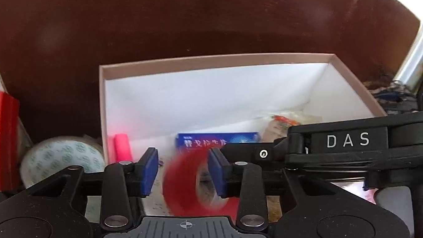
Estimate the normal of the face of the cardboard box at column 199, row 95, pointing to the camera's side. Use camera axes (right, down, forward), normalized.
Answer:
(0.37, 0.73, -0.57)
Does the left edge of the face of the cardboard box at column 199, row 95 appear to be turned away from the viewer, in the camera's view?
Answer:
no
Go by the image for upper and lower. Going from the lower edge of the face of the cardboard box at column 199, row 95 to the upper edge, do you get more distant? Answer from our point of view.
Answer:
no
